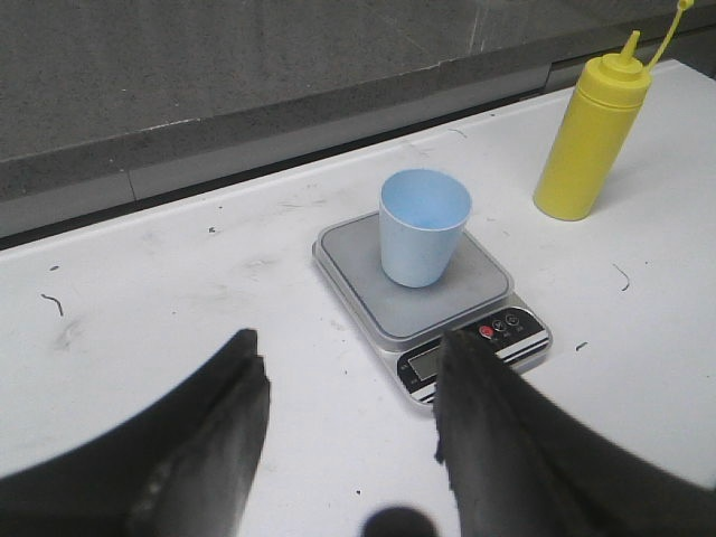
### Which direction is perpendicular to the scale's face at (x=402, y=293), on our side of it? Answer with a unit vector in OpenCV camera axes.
(0.07, -0.66, -0.75)

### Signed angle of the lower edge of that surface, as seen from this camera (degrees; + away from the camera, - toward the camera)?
-39

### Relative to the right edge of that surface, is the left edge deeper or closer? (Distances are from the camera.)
Closer

